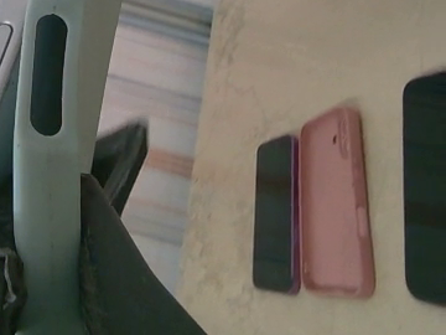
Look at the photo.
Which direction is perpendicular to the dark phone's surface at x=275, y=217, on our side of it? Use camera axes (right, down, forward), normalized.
x=-0.89, y=-0.18, z=-0.41
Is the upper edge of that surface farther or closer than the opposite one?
farther
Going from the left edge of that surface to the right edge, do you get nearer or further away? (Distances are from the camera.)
nearer
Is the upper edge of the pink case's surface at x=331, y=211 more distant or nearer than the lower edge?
more distant
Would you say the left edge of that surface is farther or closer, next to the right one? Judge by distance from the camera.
farther
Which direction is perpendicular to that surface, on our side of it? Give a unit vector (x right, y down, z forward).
x=-0.89, y=-0.18, z=-0.41
